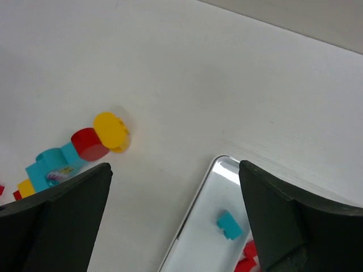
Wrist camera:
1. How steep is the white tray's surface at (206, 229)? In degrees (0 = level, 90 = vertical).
1 degree
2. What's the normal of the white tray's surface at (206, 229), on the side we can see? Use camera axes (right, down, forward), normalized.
x=-0.15, y=-0.22, z=-0.96
